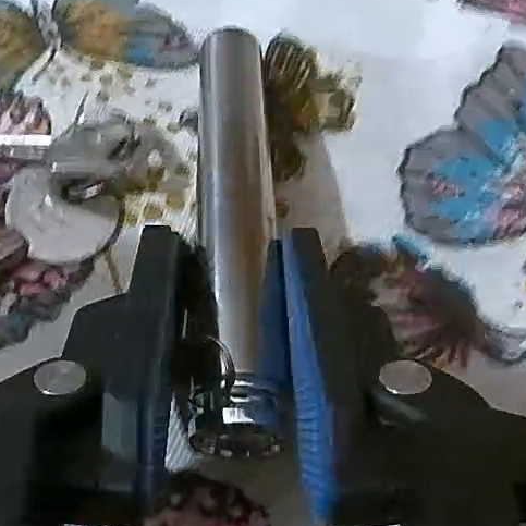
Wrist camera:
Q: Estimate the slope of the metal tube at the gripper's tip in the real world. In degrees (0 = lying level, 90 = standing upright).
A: 6°
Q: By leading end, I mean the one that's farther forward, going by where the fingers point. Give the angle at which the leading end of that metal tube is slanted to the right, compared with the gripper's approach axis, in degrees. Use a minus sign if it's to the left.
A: 0
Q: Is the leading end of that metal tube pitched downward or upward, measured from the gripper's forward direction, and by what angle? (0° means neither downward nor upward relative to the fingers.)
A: 23° up
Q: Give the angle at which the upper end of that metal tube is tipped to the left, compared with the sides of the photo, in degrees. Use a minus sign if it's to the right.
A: 1
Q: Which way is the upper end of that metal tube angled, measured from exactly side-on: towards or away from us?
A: Away
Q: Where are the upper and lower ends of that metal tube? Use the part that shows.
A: [232, 28] and [240, 456]
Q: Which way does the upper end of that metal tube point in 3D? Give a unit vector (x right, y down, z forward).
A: x=-0.04, y=-0.80, z=0.60
